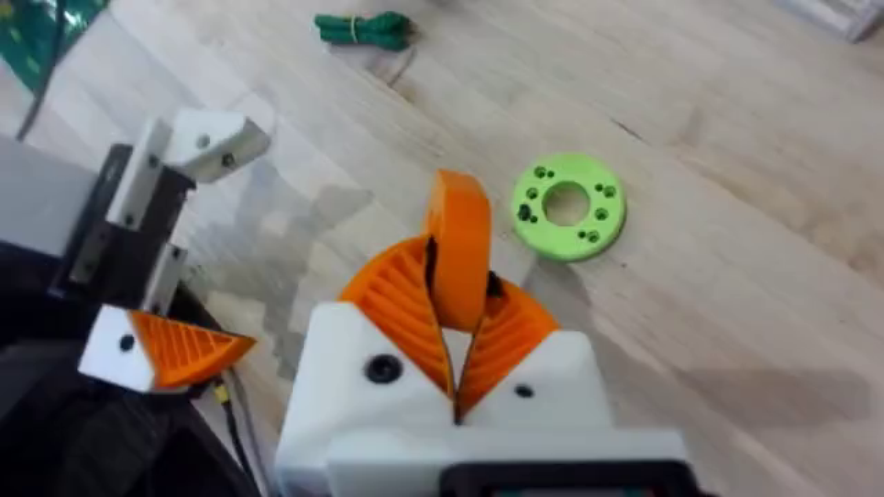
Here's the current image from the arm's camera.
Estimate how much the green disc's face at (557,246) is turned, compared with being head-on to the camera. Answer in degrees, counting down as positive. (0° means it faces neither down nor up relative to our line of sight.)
-11
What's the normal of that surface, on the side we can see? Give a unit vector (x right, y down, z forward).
[-0.30, -0.19, -0.93]
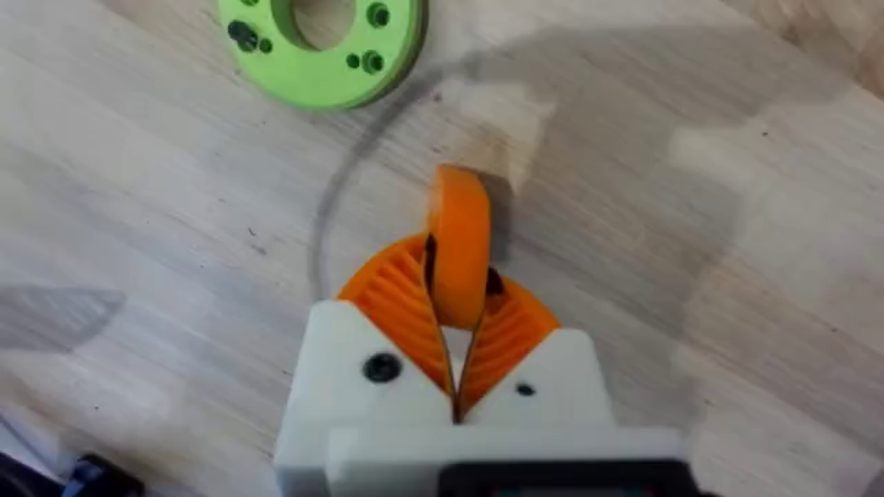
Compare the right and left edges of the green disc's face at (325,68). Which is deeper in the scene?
Left.
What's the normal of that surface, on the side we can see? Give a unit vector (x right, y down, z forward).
[-0.15, 0.31, -0.94]
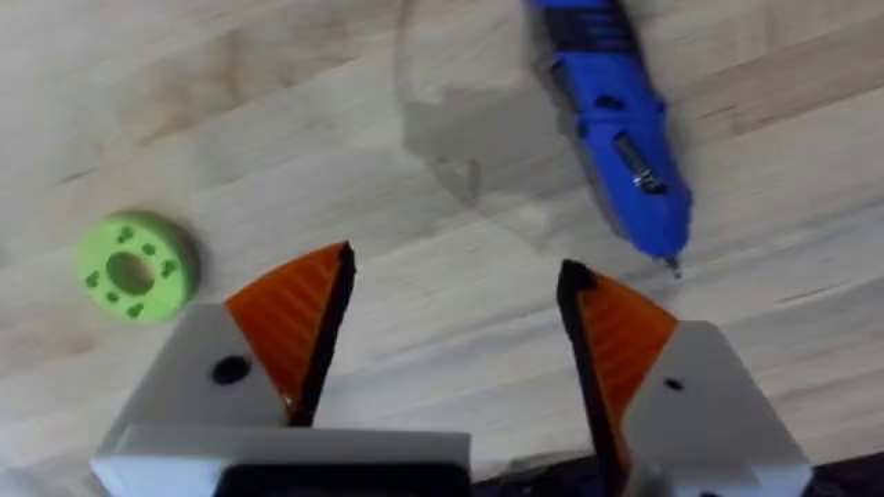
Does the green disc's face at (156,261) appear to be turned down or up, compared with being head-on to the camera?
Down.
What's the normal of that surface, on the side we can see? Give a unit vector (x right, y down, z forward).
[-0.06, 0.38, -0.92]
